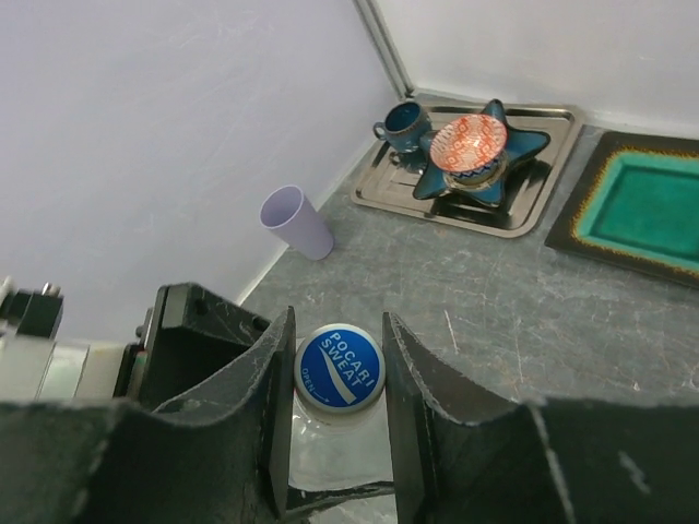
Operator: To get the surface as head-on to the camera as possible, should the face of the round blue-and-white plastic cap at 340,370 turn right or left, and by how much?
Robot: Turn it left by 2 deg.
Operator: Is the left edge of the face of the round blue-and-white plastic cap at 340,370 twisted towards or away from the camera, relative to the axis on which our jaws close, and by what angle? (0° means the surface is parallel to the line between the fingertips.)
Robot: Towards the camera by 3 deg.
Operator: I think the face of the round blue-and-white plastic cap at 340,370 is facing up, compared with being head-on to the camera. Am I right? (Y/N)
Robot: Y
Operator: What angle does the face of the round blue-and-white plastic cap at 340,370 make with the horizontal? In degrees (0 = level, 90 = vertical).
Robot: 32 deg.
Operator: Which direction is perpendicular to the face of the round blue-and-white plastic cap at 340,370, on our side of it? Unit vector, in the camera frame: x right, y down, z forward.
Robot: [0.06, -0.46, -0.89]
